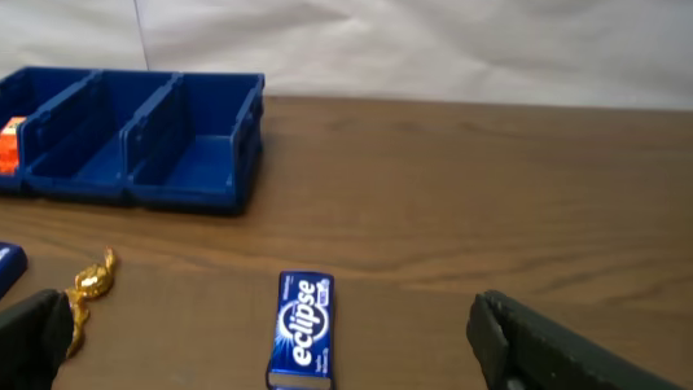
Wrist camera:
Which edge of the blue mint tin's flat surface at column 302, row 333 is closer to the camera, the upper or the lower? Lower
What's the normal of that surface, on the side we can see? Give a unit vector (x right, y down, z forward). [0.10, -0.80, -0.60]
